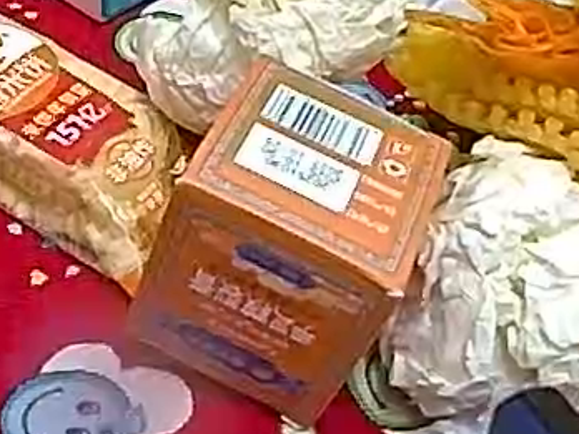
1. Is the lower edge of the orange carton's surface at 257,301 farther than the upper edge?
Yep
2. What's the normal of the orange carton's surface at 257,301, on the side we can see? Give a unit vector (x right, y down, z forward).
(-0.33, 0.62, -0.71)
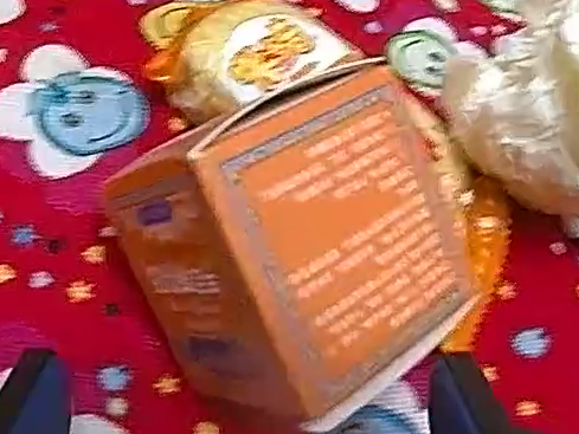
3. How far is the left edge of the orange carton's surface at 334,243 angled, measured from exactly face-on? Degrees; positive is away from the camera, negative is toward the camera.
-35
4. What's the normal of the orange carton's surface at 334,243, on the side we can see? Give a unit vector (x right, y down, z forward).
(0.52, -0.09, -0.85)
